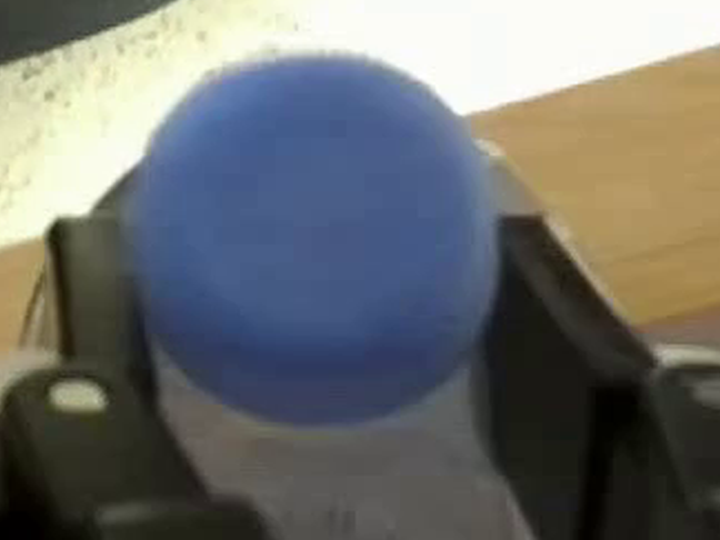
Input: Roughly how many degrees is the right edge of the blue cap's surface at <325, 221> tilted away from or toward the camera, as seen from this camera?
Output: away by 4 degrees
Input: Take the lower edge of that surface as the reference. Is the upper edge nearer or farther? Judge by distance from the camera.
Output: farther
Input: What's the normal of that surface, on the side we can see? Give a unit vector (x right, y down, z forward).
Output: (0.08, -0.29, -0.95)
